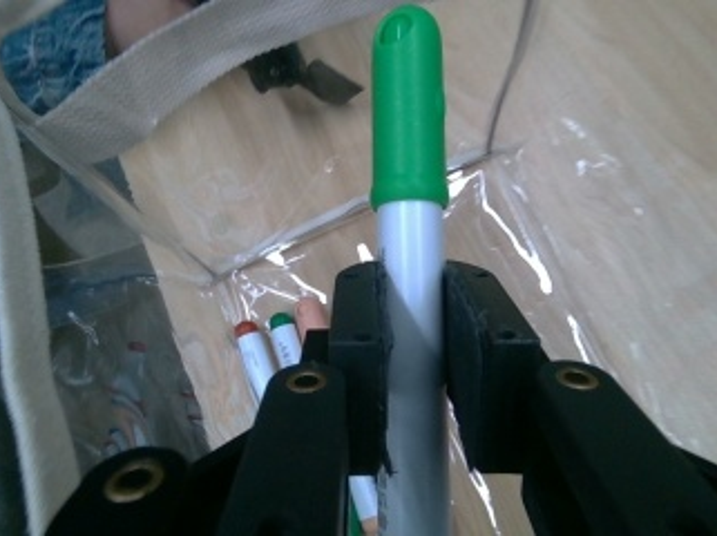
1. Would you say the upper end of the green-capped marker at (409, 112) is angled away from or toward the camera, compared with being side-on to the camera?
Away from the camera.
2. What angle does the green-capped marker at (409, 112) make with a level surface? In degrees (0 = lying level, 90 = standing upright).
10 degrees.
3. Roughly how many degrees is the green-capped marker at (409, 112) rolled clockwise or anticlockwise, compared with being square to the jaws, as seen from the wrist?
Anticlockwise by 1 degree.
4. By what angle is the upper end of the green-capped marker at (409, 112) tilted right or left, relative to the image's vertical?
Left by 1 degree.
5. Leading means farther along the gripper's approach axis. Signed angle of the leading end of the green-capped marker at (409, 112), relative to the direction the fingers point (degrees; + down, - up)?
-66
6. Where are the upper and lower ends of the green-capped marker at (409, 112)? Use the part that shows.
(406, 6) and (411, 207)
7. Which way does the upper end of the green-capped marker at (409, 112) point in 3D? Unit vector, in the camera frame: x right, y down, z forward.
[-0.01, -0.99, 0.11]
